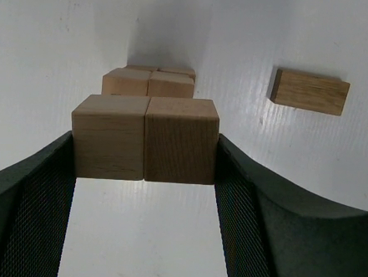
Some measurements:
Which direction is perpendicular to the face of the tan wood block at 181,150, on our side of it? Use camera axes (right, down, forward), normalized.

x=0.00, y=0.35, z=-0.94

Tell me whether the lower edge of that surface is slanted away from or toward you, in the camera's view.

Away from me.

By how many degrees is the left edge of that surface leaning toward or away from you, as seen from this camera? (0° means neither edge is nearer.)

0°.

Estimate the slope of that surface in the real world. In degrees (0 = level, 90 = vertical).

2°.

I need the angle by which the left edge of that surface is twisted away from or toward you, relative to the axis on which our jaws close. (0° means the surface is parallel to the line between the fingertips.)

4° away from me.

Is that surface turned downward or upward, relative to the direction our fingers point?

Upward.

